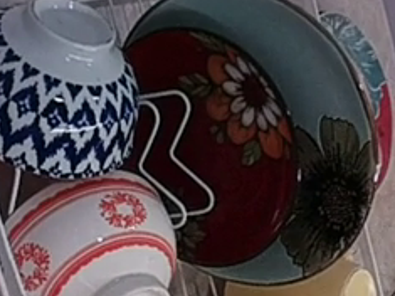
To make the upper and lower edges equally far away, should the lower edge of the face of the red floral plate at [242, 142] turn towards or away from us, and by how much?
Turn it towards us by 16 deg.

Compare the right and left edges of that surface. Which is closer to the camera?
Right.

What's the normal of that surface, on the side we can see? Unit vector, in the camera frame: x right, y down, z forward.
[-0.56, 0.23, -0.79]

